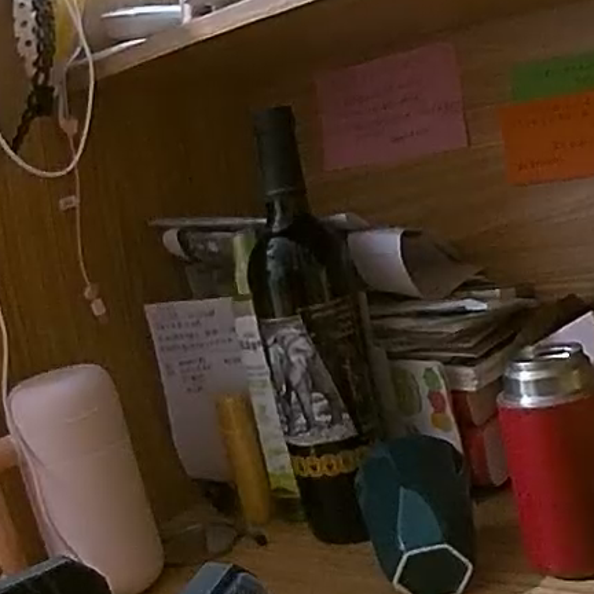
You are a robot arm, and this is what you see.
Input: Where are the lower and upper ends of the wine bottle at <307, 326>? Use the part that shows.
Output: <353, 542> and <275, 107>
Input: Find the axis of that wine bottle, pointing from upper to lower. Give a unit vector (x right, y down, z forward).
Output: (0.17, 0.98, 0.00)
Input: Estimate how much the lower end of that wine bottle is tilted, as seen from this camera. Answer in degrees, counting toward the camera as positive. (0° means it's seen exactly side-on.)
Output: -2
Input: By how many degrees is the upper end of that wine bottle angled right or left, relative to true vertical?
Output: Right by 2 deg.
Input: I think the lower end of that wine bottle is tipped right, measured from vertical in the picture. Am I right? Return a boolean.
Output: True
